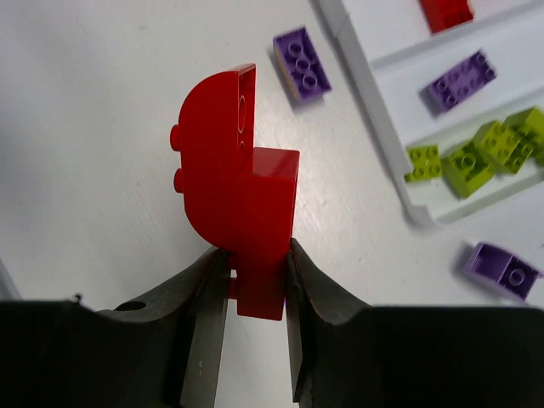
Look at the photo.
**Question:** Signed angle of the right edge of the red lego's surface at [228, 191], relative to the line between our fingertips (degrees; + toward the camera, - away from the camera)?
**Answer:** 7

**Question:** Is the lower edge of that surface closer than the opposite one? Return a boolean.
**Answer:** False

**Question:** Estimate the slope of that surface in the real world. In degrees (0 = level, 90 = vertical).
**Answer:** 29°

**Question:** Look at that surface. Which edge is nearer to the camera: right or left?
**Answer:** The right edge

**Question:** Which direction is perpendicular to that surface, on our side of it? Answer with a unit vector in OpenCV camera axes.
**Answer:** x=-0.13, y=0.41, z=-0.90

